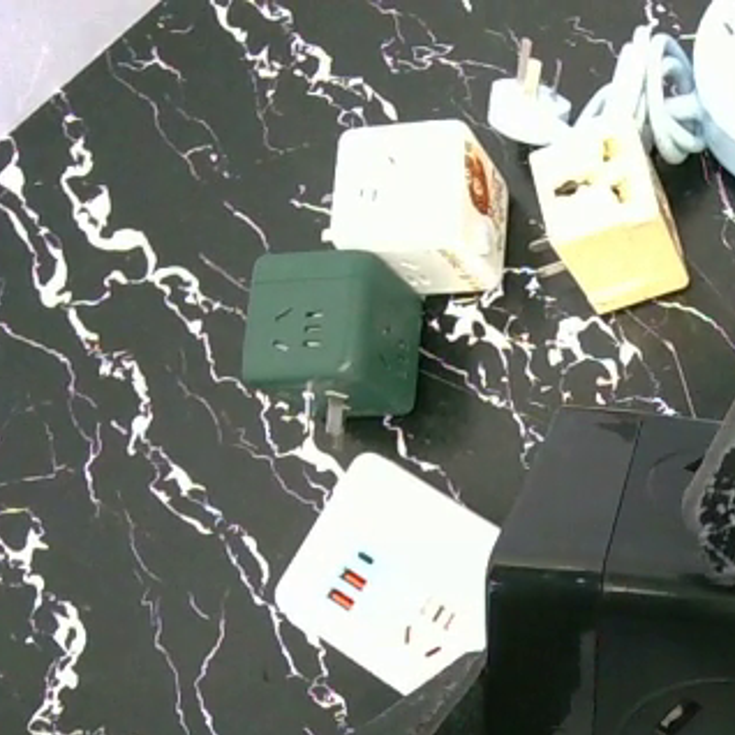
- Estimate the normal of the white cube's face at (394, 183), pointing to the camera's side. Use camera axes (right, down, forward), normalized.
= (-0.46, -0.31, -0.83)
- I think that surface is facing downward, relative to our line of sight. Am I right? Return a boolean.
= false
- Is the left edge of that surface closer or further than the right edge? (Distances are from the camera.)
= further
